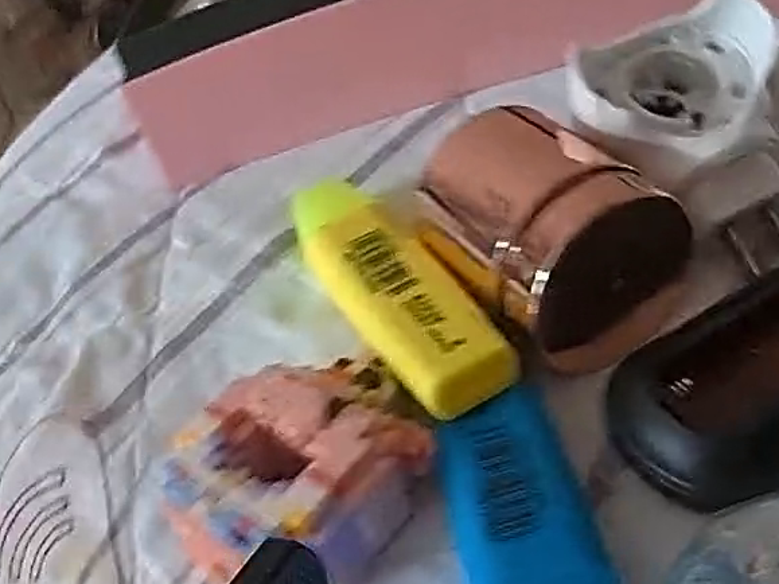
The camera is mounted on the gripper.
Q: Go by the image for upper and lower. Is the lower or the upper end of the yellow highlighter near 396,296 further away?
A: upper
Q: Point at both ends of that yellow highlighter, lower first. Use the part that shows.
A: 491,403 and 305,186
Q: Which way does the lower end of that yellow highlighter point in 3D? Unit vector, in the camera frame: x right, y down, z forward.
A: [0.40, 0.47, -0.79]
